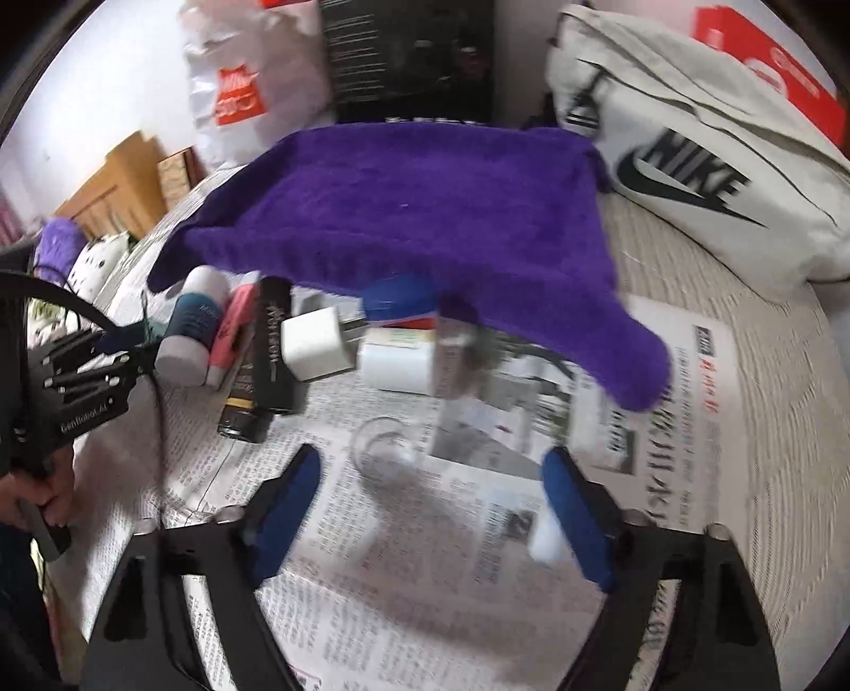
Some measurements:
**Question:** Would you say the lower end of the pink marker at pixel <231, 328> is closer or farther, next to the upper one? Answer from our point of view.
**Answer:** Closer

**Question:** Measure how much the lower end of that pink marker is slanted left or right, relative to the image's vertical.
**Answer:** Left by 20°

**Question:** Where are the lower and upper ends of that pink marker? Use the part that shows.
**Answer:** <212, 387> and <255, 270>

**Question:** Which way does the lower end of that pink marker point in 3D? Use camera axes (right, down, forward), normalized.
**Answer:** (-0.03, 0.85, -0.53)

